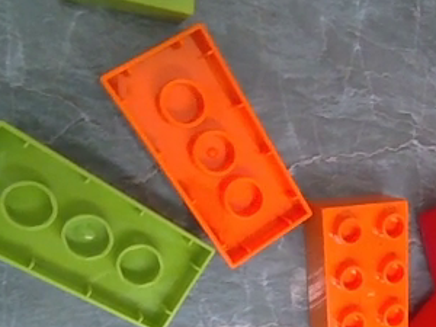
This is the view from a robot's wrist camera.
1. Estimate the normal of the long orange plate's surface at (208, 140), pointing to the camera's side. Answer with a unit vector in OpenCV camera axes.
(0.21, 0.06, -0.98)
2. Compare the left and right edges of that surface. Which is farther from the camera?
Right.
